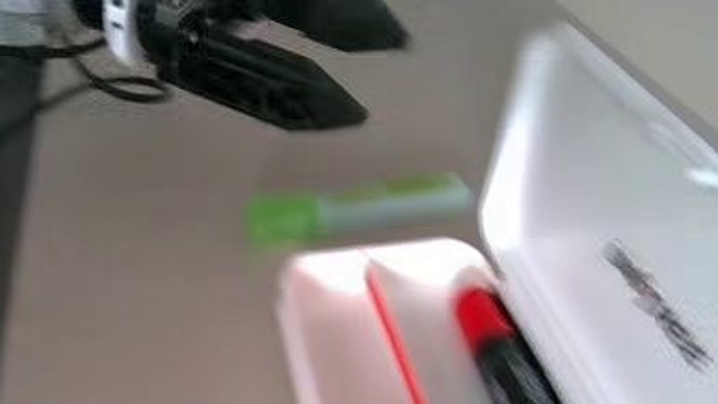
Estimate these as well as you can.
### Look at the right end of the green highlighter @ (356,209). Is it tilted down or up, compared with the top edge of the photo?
Up.

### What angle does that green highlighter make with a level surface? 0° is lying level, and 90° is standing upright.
1°.

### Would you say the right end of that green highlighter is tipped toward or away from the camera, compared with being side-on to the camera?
Away from the camera.

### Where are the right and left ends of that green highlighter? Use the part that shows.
(471,189) and (247,228)

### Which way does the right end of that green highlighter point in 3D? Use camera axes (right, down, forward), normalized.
[0.95, -0.14, 0.27]

